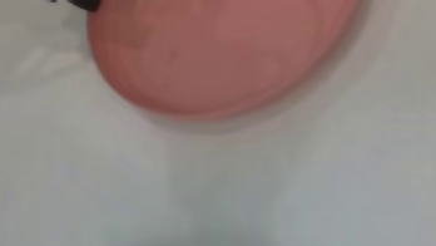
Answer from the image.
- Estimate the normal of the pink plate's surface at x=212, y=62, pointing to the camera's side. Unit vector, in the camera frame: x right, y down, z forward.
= [-0.36, -0.48, -0.80]
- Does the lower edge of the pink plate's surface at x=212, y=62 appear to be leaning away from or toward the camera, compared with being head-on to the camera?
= Toward.
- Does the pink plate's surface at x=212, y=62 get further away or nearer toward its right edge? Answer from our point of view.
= Nearer.
